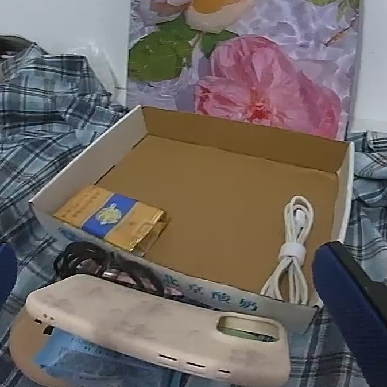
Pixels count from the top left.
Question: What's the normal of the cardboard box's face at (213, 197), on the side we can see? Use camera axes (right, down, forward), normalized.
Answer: [-0.07, -0.74, -0.67]

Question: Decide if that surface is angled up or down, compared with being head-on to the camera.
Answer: Up

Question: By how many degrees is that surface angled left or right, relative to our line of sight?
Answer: 3 deg left

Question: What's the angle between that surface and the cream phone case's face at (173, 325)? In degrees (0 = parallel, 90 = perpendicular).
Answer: 40 deg

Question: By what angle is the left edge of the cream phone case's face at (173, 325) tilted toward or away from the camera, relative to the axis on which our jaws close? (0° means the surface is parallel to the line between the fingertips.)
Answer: 10 deg toward the camera

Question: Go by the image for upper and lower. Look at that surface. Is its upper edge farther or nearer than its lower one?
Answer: Farther

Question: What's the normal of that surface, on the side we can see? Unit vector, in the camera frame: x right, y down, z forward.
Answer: [0.18, -0.98, -0.07]

